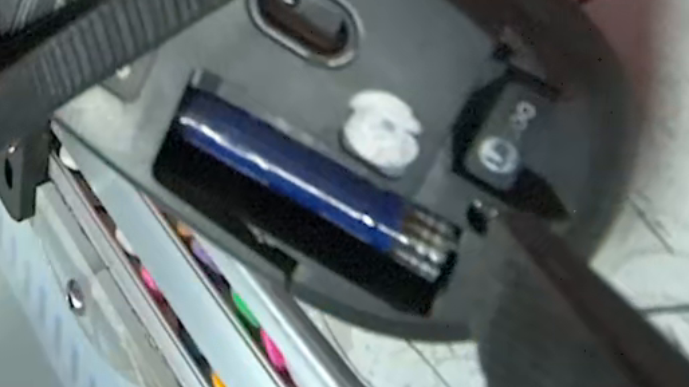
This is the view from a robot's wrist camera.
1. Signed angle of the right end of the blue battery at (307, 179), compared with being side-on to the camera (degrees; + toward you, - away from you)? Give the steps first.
Ends: right (452, 260); left (178, 107)
Axis, left to right (right, down, forward): x=0.90, y=0.41, z=0.13
Result: -6
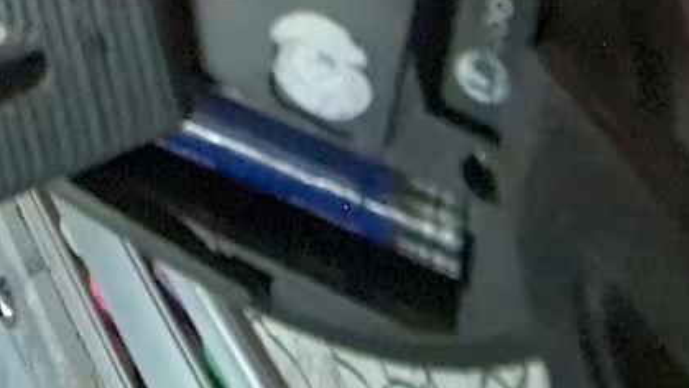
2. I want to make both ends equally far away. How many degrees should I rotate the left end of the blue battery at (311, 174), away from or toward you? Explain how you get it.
Ends: left (171, 109); right (467, 245)
Axis, right to left (right, down, forward): x=-0.95, y=-0.31, z=-0.03
Result: 0°
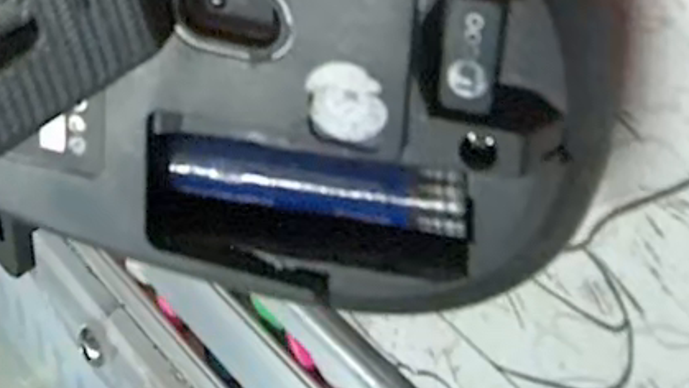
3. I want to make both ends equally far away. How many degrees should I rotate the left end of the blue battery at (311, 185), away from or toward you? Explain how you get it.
Ends: left (159, 161); right (469, 209)
Axis, right to left (right, down, forward): x=-0.99, y=-0.12, z=0.02
Result: turn it toward me by 3°
